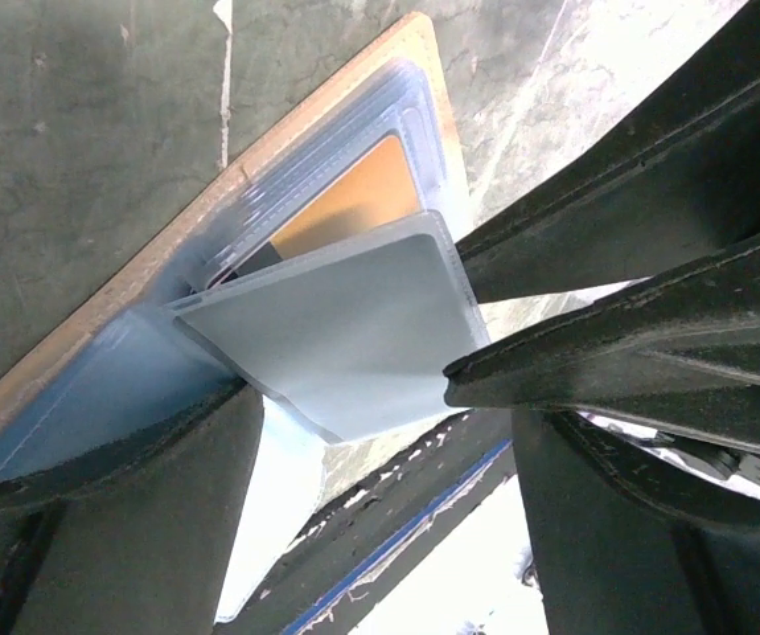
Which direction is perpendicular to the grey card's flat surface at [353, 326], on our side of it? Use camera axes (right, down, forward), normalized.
x=-0.04, y=0.79, z=-0.62
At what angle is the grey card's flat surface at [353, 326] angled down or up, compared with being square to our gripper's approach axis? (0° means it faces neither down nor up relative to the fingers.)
1° down
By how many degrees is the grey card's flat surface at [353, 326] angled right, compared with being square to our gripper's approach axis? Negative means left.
0
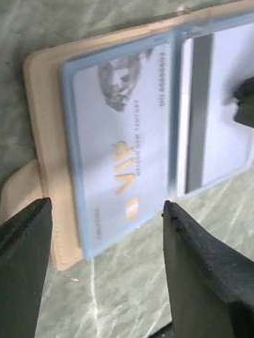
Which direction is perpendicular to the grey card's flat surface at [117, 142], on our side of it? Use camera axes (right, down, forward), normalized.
x=0.63, y=0.38, z=-0.68
